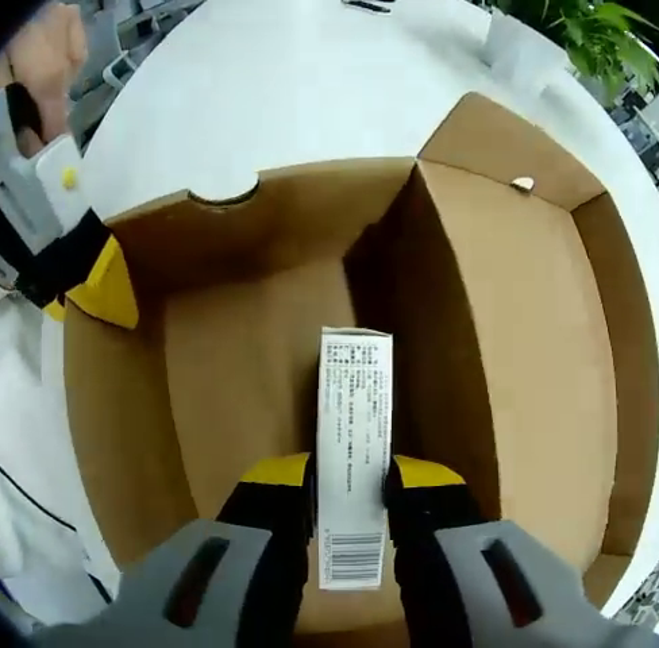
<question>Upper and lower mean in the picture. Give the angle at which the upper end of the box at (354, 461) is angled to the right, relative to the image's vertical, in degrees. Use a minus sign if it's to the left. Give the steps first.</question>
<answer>Ends: upper (357, 329); lower (348, 590)
Result: 2</answer>
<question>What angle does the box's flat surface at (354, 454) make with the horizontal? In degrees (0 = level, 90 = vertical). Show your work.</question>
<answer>Normal (right, down, forward): x=0.05, y=-0.17, z=-0.98
Up: x=0.04, y=-0.22, z=-0.98
Result: 3°</answer>
